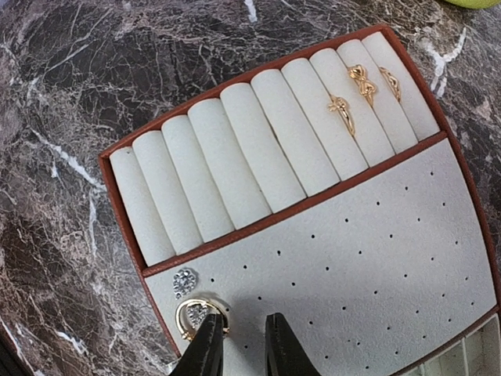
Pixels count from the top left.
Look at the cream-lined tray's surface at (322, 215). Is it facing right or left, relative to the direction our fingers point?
Left.

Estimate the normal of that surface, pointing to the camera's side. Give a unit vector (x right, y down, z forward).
(-0.13, -0.10, -0.99)

